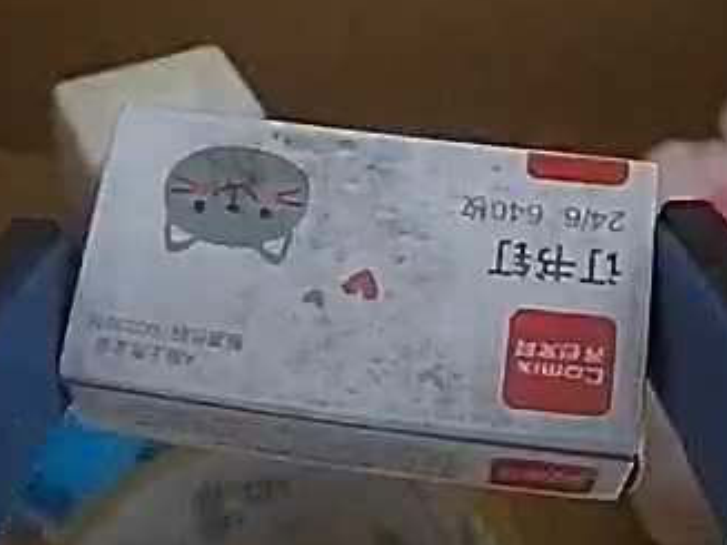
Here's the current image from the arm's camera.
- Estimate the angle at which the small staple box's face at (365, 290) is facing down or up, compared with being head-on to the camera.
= Up by 23°
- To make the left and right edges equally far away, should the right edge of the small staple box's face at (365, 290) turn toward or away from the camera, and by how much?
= Turn it away from the camera by 1°
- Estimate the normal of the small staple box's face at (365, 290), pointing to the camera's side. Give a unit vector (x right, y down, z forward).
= x=-0.02, y=-0.40, z=-0.92
